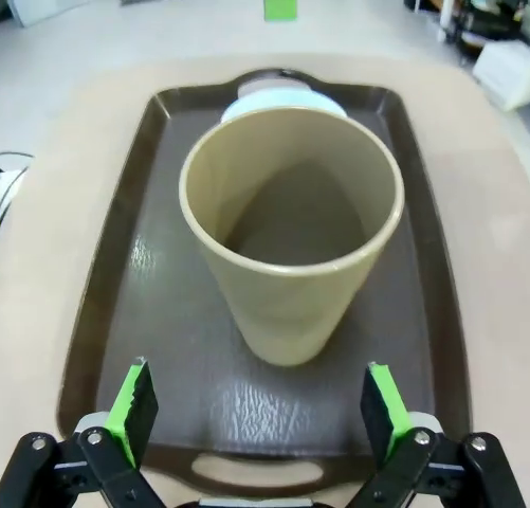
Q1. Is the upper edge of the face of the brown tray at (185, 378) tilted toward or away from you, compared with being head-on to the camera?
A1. Away

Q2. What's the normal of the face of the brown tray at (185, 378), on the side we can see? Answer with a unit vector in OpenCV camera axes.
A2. x=-0.05, y=-0.52, z=-0.85

